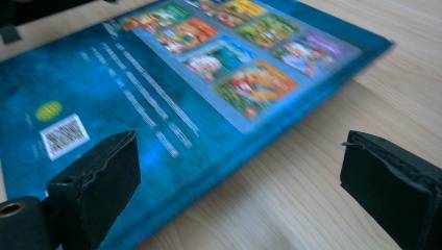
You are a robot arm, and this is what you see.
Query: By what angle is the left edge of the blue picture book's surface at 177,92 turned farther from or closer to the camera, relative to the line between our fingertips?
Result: 4 degrees farther
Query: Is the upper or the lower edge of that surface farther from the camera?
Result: upper
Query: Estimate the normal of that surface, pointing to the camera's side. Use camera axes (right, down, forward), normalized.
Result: [-0.05, -0.58, -0.82]
